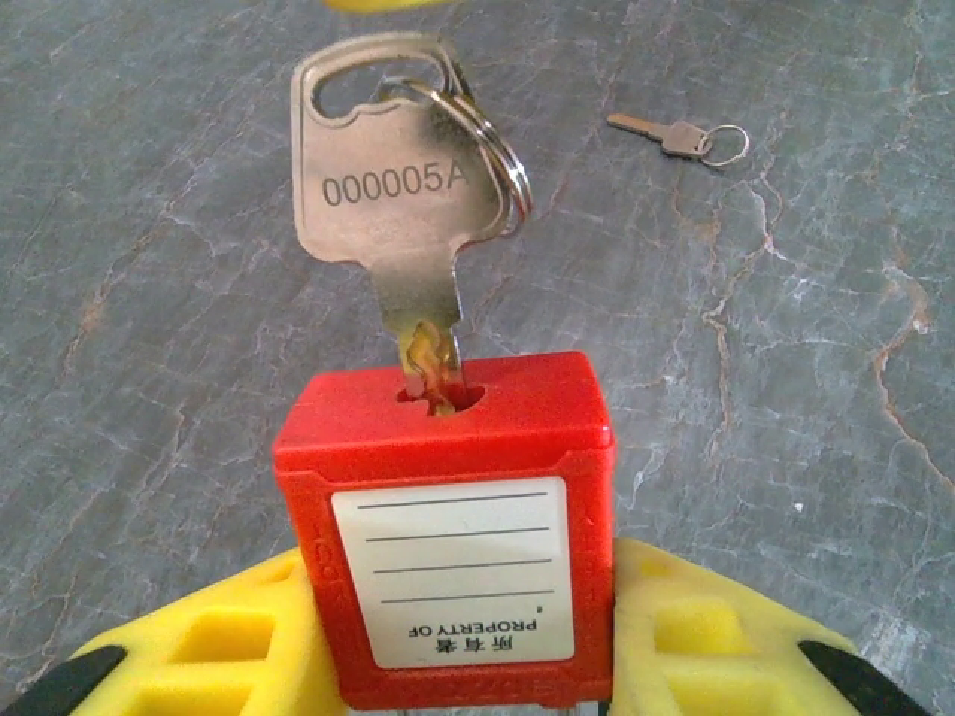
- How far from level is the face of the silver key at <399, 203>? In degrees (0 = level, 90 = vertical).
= 44°
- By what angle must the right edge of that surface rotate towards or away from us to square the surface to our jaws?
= Turn it 1° away from us
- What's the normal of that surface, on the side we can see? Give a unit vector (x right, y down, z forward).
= [-0.02, 0.30, -0.95]
